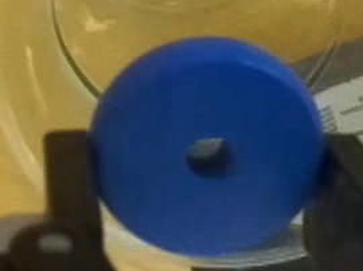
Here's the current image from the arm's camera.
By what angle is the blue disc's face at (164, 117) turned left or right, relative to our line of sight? 7° right.
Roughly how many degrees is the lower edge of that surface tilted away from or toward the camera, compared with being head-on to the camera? 21° away from the camera.
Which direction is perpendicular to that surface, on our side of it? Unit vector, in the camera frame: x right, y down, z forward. (0.14, 0.37, -0.92)
